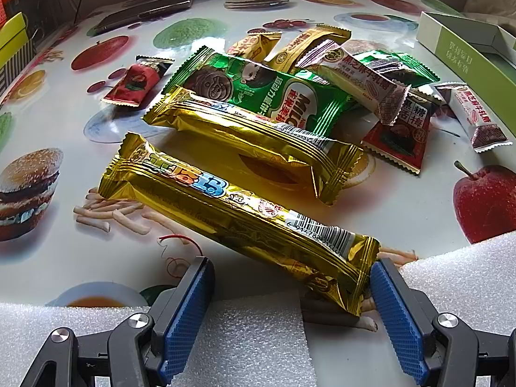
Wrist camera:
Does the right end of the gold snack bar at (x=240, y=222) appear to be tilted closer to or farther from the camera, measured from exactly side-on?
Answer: Closer to the camera.
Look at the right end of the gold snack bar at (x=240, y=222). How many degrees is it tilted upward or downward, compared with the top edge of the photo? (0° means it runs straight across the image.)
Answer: Downward by 25°.
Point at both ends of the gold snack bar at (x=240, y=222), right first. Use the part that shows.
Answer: (x=374, y=280) and (x=111, y=157)
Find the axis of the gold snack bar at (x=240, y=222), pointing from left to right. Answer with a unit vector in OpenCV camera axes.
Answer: x=0.91, y=0.41, z=-0.12
